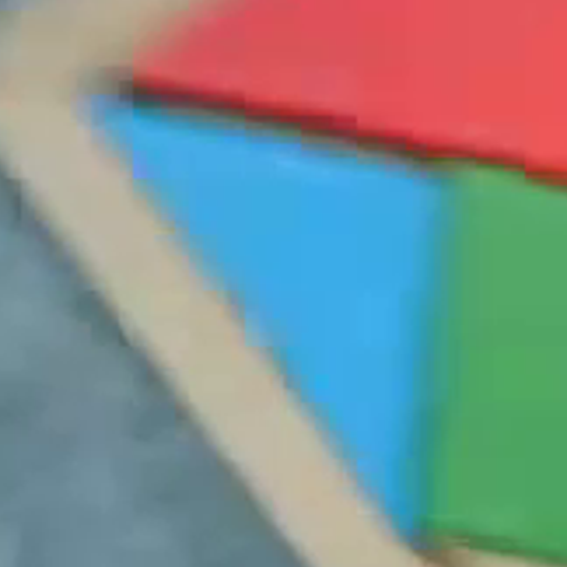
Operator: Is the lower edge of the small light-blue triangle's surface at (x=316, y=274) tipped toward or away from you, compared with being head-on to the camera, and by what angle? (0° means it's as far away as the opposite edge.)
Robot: 0 degrees
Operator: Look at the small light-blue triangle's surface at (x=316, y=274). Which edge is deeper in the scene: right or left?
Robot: left
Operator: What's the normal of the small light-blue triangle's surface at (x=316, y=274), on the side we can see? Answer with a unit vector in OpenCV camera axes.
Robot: [-0.44, 0.01, -0.90]
